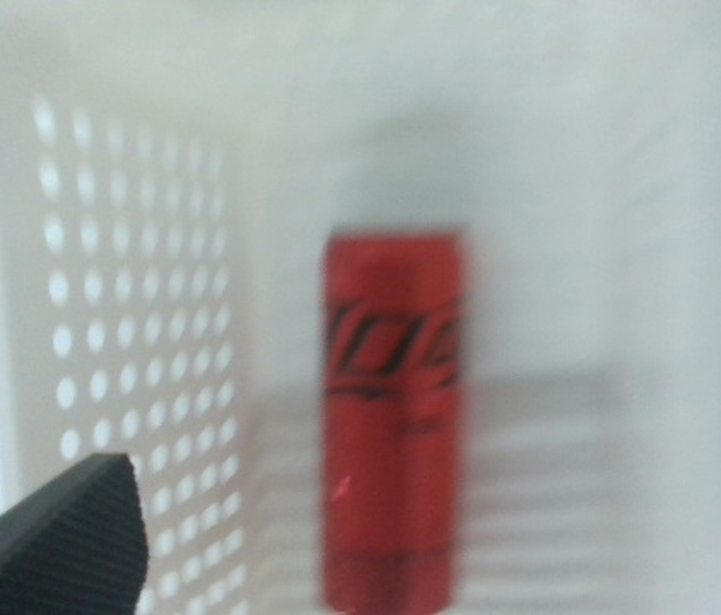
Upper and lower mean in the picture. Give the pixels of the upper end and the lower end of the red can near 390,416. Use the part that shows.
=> 391,232 and 388,614
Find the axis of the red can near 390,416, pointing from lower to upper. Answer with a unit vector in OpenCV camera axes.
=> [0.01, -1.00, -0.06]
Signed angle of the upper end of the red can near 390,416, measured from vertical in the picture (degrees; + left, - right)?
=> -1
